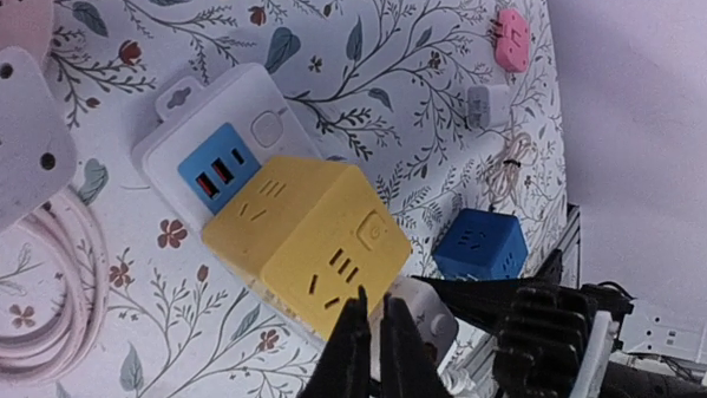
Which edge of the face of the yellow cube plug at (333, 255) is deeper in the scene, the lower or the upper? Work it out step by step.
Normal (right, down, forward): [0.64, 0.13, -0.75]
Result: Lower
